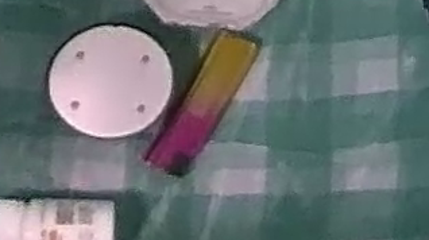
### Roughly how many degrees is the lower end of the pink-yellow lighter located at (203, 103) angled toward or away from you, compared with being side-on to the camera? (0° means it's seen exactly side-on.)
away by 3 degrees

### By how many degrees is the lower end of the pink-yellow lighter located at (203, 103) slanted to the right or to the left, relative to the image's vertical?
left by 29 degrees

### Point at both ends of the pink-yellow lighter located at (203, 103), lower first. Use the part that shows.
(163, 171) and (241, 32)

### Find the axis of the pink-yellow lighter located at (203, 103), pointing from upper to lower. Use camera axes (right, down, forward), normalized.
(-0.44, 0.90, 0.07)

